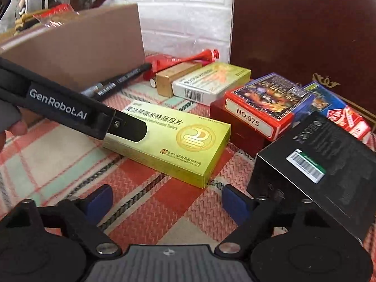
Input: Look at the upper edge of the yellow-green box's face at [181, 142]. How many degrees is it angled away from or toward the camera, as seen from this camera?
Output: 44° away from the camera
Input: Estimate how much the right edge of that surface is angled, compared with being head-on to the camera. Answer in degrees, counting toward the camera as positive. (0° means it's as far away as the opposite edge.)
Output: 7
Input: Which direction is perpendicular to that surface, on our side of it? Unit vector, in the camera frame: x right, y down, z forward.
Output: x=-0.06, y=-0.70, z=-0.71
